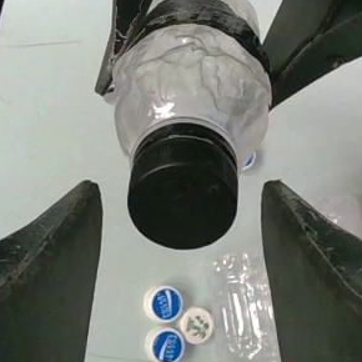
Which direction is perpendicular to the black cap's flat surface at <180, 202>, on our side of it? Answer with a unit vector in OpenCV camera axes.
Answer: x=-0.02, y=0.54, z=-0.84
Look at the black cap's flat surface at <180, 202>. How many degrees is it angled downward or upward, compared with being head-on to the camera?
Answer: downward by 35 degrees
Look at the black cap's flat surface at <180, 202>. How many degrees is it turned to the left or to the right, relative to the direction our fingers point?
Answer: to the left by 1 degree
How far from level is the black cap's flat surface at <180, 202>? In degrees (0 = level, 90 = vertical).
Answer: 45 degrees
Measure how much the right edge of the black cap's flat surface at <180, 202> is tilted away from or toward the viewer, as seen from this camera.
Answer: toward the viewer by 2 degrees
